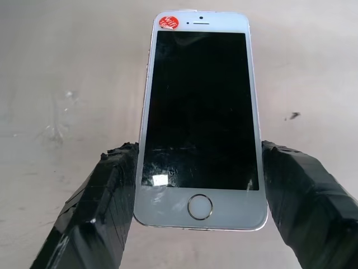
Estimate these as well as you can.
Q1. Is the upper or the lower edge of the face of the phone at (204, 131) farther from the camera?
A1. upper

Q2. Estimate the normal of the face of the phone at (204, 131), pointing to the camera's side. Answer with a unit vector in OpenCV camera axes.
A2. [-0.01, -0.37, -0.93]

